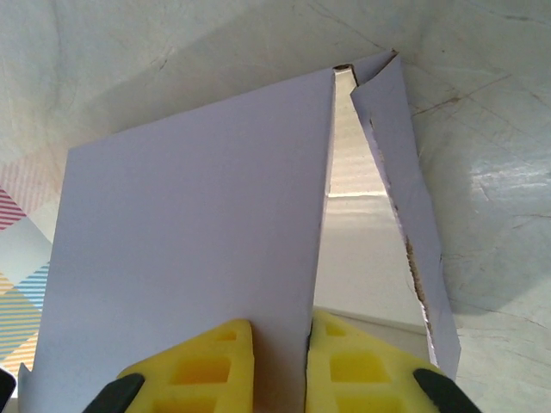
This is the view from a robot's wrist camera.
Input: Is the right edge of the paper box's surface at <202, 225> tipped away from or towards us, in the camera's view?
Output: Towards
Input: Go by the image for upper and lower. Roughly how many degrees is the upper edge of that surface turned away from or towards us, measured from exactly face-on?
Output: Away by 10°
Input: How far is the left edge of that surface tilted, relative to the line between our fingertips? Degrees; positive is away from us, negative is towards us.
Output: 39
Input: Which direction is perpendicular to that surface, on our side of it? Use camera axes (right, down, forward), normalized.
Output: x=-0.64, y=-0.15, z=-0.76
